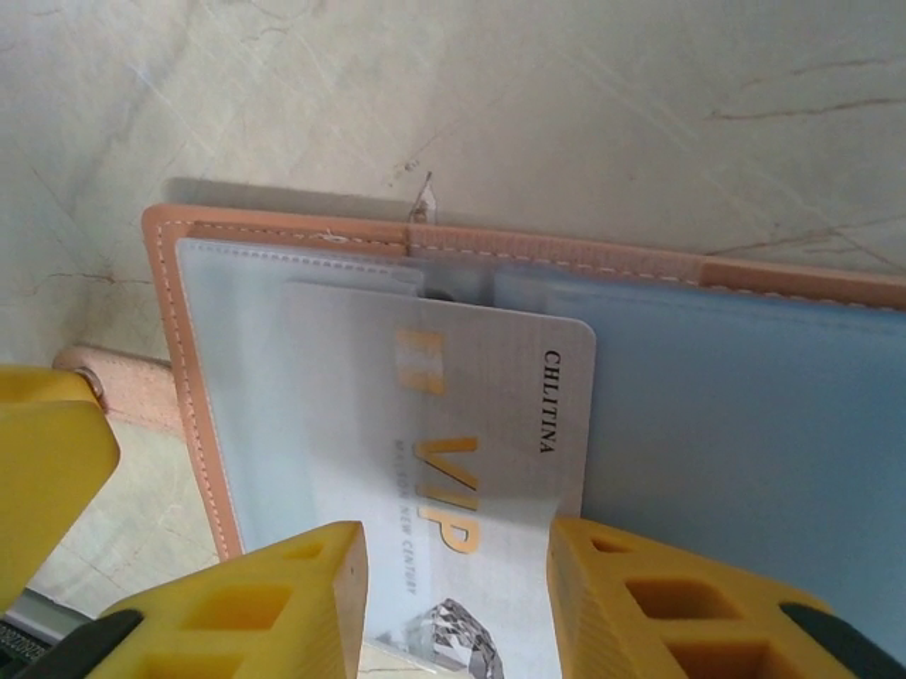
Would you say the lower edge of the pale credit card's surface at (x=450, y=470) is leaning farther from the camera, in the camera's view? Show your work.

Normal (right, down, forward): x=-0.41, y=0.37, z=-0.84
Result: yes

